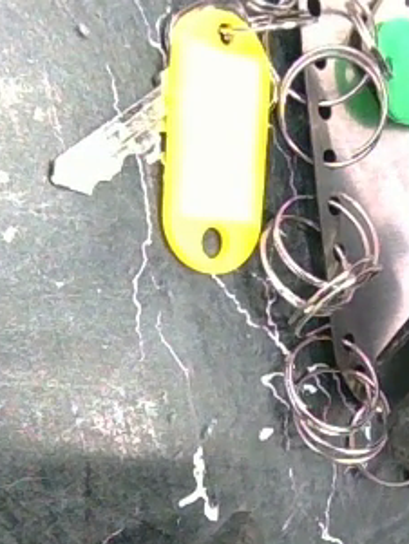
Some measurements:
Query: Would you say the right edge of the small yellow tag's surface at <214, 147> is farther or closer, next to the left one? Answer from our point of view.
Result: farther
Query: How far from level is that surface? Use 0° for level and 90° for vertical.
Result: 4 deg
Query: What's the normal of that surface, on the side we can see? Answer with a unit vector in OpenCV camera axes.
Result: x=0.49, y=-0.03, z=-0.87
